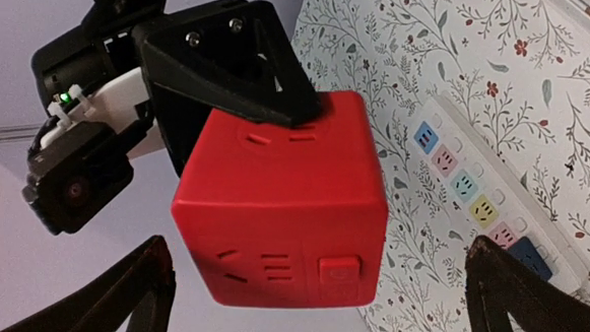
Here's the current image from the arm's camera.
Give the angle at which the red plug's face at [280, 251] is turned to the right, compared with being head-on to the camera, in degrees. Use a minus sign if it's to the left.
-4
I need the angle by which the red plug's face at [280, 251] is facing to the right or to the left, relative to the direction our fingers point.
To the right by 2°.
